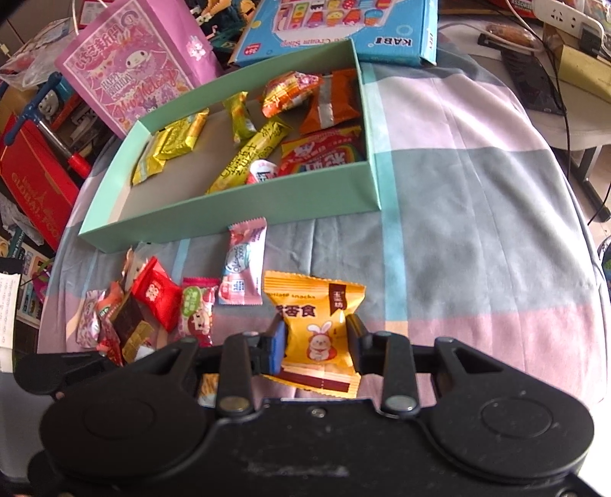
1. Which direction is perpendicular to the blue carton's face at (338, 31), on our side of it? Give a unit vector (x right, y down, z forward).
[-0.38, -0.03, -0.92]
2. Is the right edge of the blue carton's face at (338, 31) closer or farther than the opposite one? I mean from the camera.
Closer.
